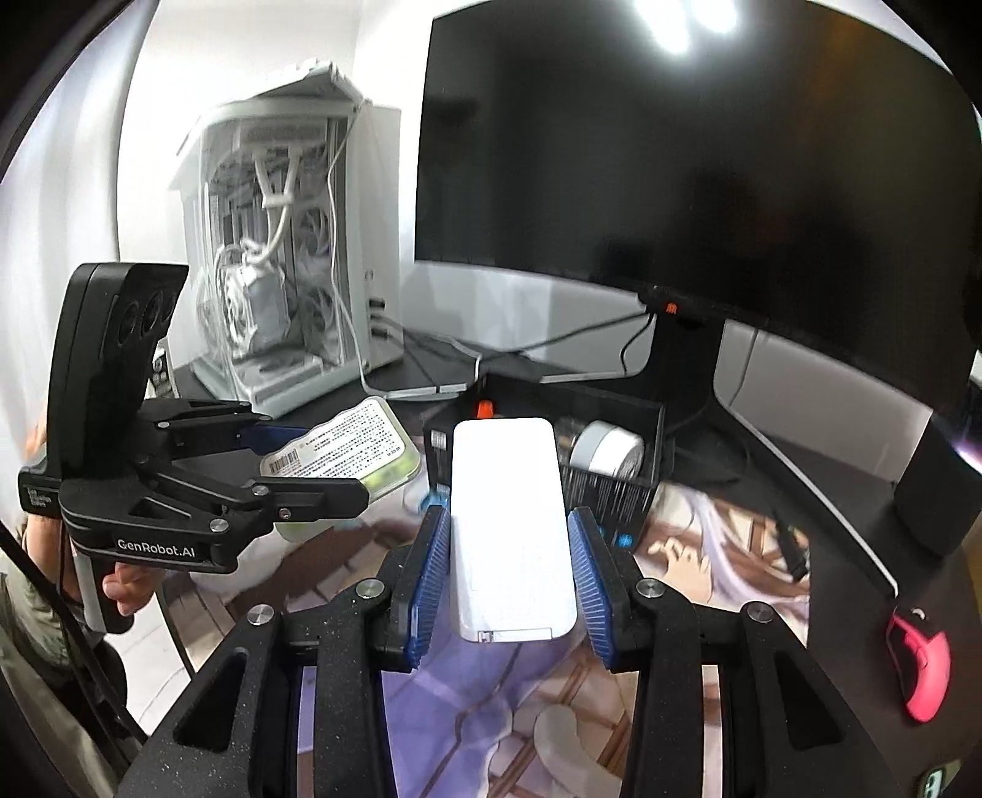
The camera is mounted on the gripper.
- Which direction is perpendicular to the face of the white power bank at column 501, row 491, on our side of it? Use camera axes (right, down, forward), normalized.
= x=-0.07, y=-0.69, z=-0.72
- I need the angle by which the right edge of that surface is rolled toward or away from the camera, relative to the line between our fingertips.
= 2° toward
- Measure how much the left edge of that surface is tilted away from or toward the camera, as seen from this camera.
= 4° away
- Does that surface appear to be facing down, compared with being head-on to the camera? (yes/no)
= no
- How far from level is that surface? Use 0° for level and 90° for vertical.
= 19°
